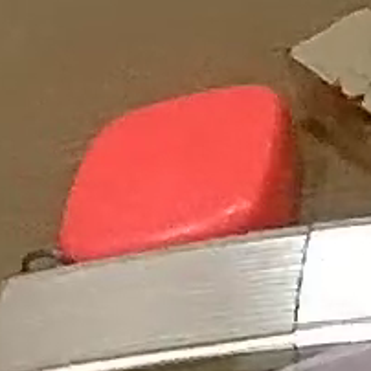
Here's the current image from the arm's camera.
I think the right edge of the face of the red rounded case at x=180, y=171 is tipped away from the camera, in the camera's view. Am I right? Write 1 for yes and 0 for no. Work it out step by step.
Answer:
Normal (right, down, forward): x=-0.36, y=-0.70, z=-0.61
Result: 0
